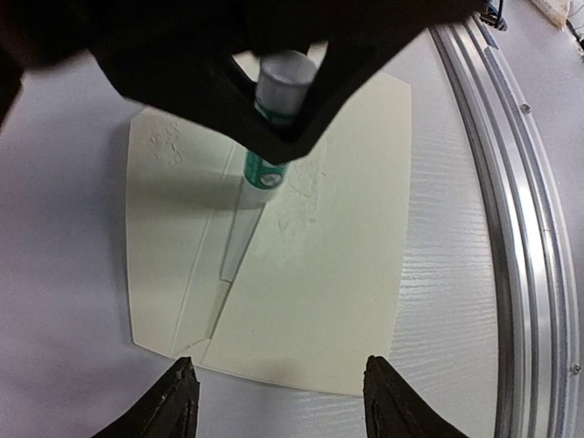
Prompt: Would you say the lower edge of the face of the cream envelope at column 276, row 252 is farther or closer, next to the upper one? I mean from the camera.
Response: closer

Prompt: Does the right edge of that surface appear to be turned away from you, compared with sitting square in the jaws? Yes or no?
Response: yes

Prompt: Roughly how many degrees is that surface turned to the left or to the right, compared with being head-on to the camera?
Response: to the right by 10 degrees

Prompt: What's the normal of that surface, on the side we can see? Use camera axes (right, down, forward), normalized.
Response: (0.22, -0.28, -0.93)

